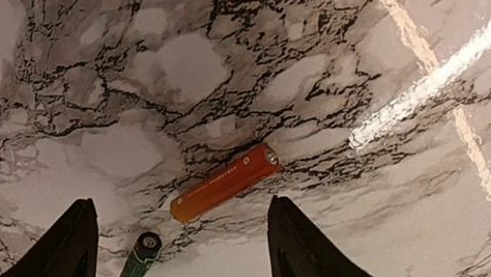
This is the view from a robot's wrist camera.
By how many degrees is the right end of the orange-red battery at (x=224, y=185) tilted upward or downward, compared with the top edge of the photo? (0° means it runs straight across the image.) upward by 31 deg
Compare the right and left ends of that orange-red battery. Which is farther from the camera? the left end
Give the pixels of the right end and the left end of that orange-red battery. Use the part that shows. (x=275, y=153) and (x=172, y=215)
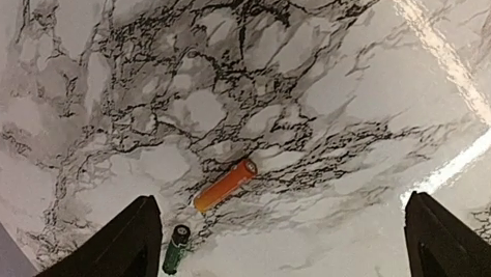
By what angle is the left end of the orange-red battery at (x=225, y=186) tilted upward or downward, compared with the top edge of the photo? downward by 38 deg
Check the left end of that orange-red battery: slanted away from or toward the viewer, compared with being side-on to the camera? away from the viewer
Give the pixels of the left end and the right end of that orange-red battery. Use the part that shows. (x=196, y=208) and (x=254, y=163)
